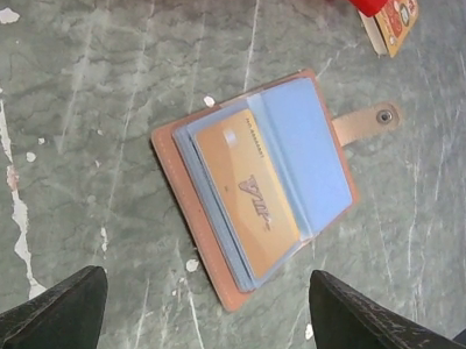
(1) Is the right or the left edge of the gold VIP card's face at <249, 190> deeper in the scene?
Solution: Right
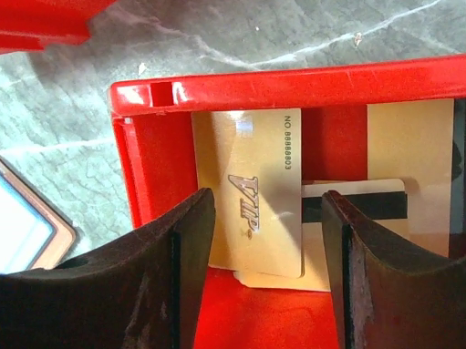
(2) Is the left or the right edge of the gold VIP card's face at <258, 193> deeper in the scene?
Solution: Left
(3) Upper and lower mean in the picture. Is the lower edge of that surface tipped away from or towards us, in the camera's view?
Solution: Away
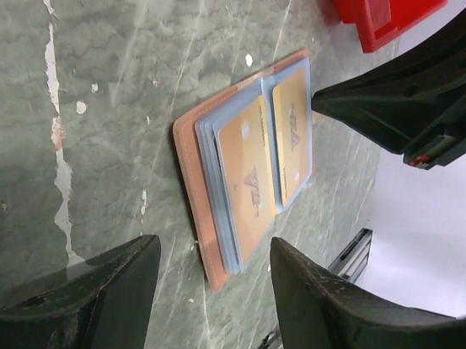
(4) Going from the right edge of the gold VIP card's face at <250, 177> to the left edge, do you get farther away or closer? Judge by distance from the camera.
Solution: Closer
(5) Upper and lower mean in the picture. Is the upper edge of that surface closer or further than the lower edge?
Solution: Closer
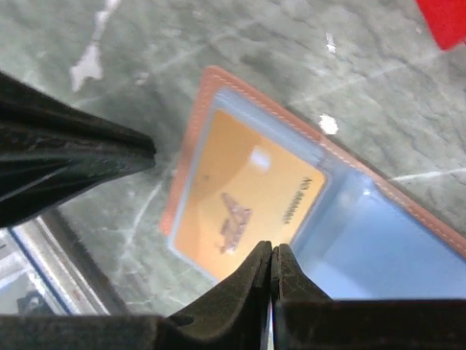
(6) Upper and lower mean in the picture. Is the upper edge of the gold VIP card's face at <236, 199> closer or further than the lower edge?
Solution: Closer
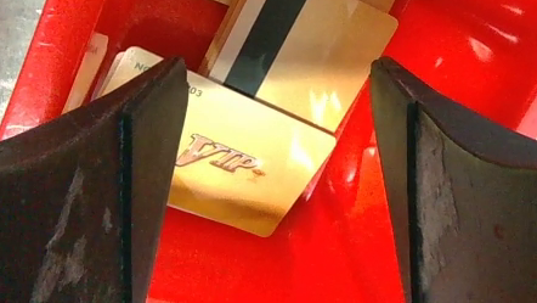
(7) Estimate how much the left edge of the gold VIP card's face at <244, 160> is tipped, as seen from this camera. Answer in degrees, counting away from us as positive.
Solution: -5
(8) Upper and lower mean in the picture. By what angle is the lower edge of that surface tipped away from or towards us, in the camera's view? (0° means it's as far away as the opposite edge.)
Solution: Away by 36 deg
